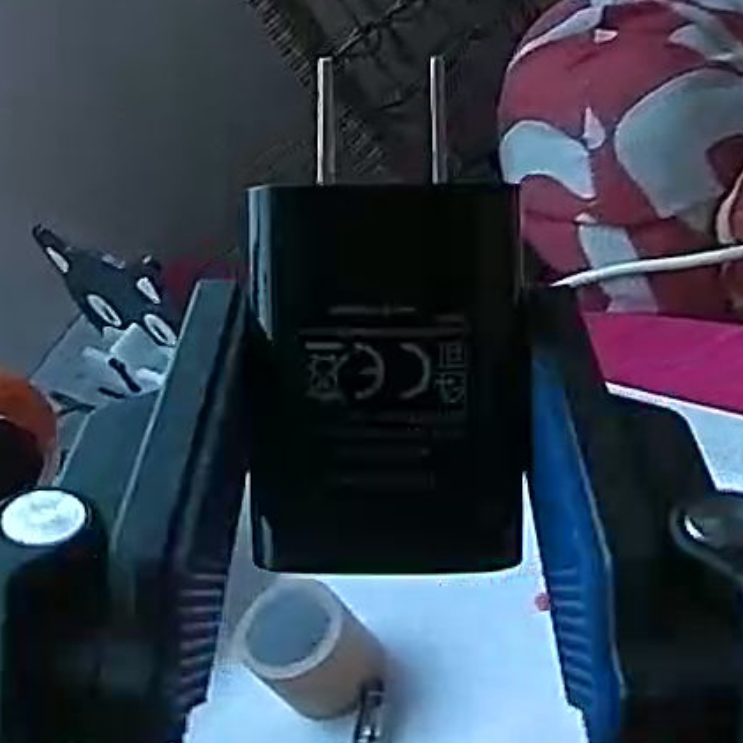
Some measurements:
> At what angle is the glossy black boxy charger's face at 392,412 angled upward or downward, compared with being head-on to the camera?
downward by 14°
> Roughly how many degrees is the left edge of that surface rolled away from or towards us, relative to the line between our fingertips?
away from us by 2°
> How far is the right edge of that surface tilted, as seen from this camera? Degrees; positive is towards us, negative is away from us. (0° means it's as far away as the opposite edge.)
2
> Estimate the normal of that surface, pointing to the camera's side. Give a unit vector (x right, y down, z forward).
[-0.05, 0.21, -0.98]
